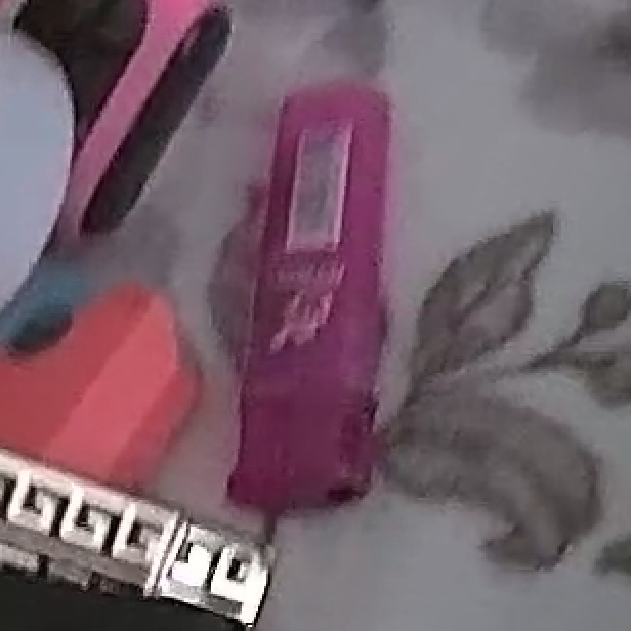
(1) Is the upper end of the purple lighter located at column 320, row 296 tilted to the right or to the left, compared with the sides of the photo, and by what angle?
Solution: 4° to the right
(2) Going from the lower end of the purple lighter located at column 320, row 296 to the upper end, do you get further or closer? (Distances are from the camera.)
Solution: Further
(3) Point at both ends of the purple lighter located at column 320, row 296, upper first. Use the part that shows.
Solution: column 338, row 80 and column 305, row 513
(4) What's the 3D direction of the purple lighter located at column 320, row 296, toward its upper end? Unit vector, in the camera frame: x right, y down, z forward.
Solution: (0.05, -0.81, 0.58)
